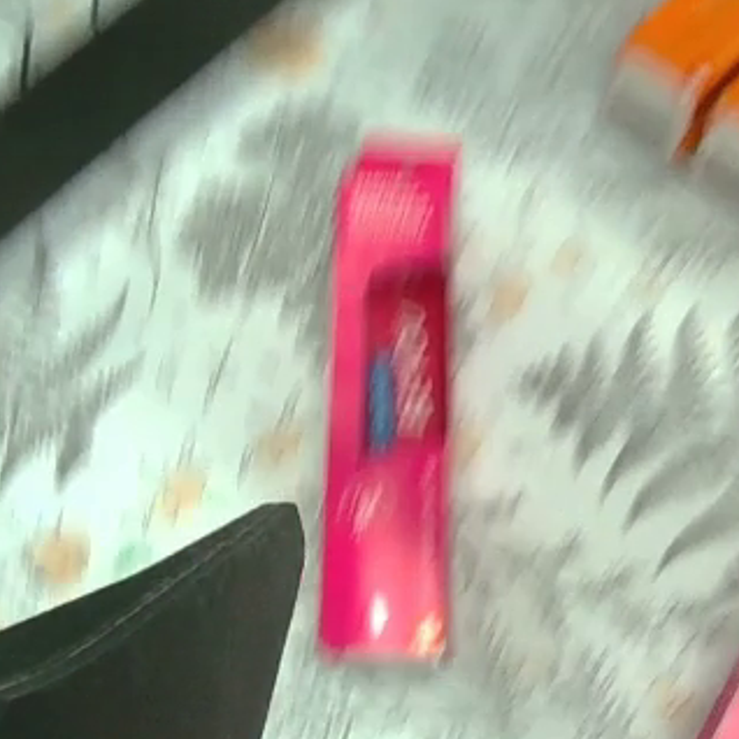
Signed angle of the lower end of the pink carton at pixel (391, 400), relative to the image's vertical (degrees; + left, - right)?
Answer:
1
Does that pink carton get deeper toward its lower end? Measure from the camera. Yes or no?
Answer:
No.
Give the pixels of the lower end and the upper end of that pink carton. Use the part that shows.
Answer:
(386, 659) and (397, 141)
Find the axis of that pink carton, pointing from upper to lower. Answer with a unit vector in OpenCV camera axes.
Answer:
(-0.03, 0.92, -0.40)
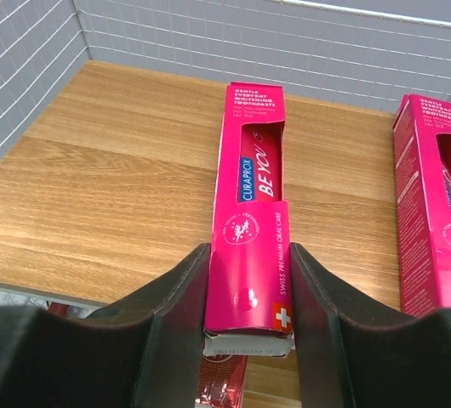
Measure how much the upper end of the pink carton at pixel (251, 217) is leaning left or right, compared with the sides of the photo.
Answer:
1° left.
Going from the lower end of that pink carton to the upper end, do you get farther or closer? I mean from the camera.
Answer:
Farther.
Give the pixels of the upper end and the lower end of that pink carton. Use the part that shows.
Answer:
(249, 82) and (253, 355)
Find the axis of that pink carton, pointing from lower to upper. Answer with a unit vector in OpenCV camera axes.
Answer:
(0.04, -0.71, 0.70)
